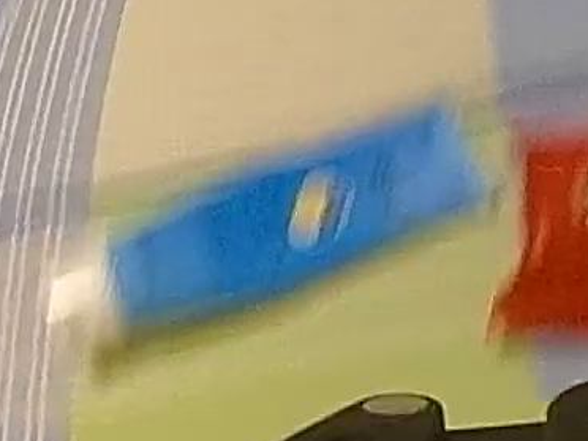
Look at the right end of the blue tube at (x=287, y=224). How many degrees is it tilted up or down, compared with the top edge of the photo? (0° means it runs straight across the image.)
up by 22°
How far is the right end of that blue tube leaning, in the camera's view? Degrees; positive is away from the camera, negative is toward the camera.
5
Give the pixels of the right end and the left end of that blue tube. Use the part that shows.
(x=477, y=147) and (x=101, y=302)
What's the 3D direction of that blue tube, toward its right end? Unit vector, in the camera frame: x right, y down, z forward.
[0.92, -0.37, 0.08]
